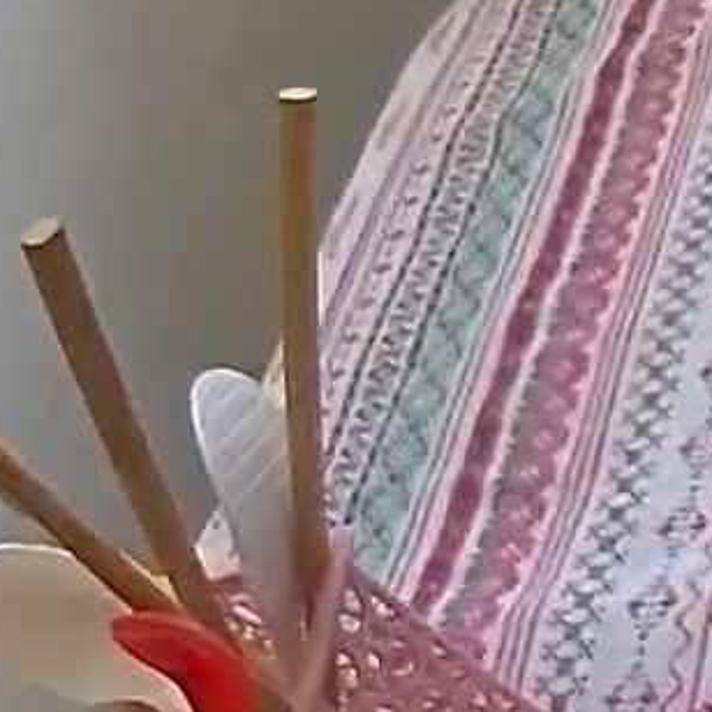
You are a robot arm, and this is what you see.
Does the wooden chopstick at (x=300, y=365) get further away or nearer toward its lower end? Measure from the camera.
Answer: Further away
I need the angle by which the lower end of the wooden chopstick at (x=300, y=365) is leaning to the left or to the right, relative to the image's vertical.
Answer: To the right by 2 degrees
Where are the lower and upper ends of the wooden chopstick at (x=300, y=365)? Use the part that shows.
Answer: (x=320, y=641) and (x=298, y=89)
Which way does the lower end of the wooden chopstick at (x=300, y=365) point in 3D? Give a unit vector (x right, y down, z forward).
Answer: x=0.03, y=0.91, z=0.42
